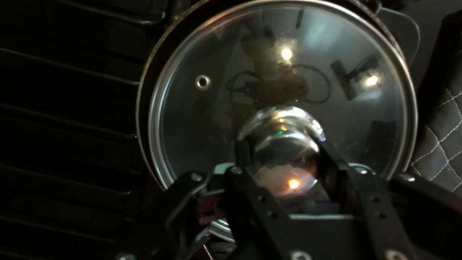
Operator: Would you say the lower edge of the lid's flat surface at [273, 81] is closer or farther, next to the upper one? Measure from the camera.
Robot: farther
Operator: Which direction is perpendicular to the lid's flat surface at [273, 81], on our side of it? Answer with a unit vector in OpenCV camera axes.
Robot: (-0.02, 0.38, -0.93)
